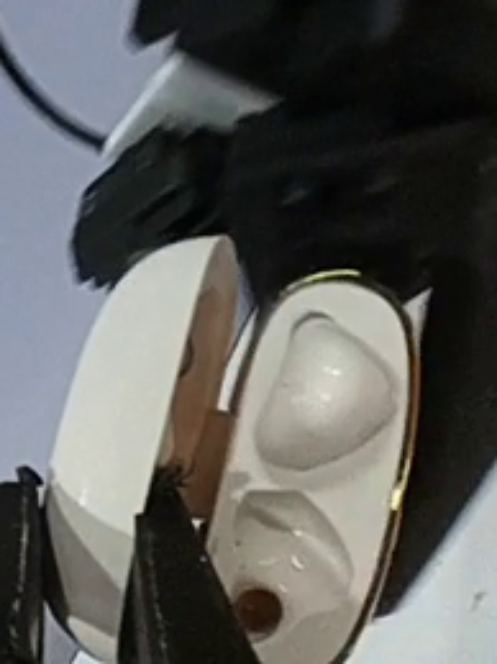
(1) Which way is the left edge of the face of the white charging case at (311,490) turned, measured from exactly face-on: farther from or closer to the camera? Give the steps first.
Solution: Normal (right, down, forward): (0.18, -0.02, -0.98)
Result: Closer to the camera
